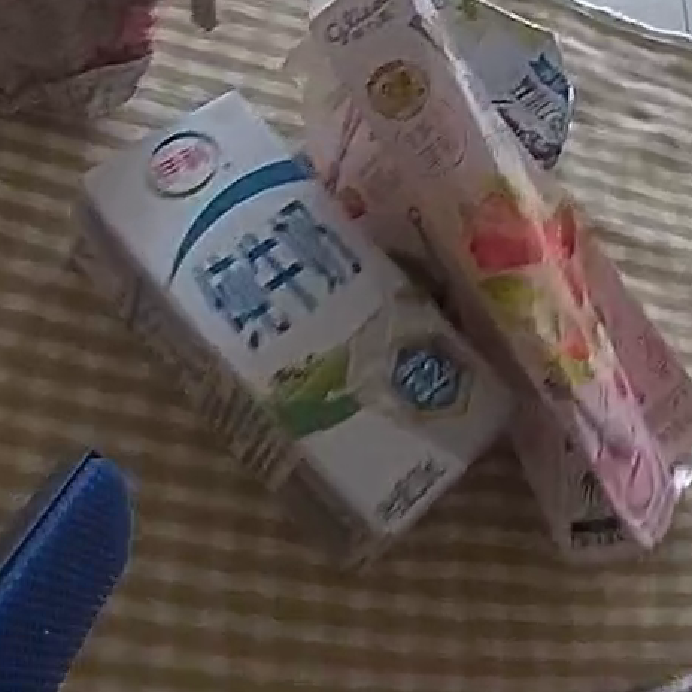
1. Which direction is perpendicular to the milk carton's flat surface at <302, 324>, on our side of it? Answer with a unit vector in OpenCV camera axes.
(0.27, -0.40, -0.87)
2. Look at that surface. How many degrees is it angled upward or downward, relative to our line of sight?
Upward by 25°.
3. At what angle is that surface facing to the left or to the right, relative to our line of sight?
To the right by 15°.
